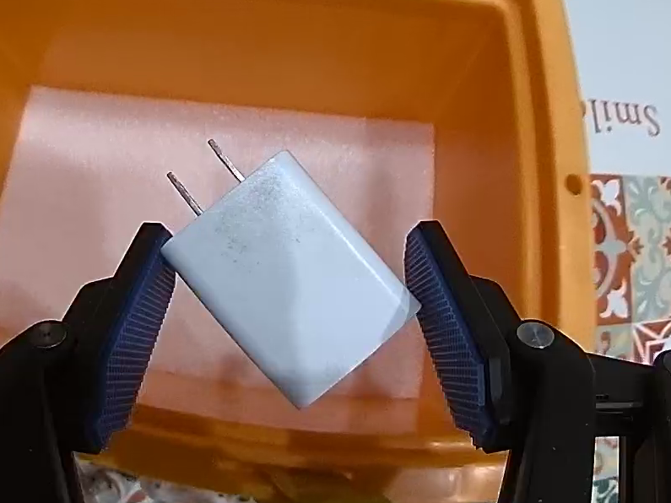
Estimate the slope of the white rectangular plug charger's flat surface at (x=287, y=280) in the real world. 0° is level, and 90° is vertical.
4 degrees.

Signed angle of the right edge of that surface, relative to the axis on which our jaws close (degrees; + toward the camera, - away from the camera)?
3

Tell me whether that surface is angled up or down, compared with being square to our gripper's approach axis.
Up.

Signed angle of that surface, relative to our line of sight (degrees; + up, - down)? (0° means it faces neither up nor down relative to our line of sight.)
3

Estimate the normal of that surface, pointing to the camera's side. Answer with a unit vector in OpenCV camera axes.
(0.04, -0.11, -0.99)

